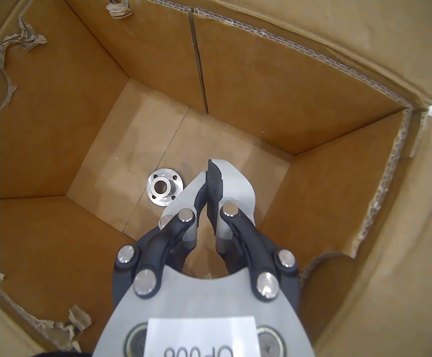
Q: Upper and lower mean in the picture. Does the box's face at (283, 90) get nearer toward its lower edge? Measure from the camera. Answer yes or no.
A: no
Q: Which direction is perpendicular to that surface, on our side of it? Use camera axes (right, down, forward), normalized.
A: x=-0.47, y=0.88, z=-0.04
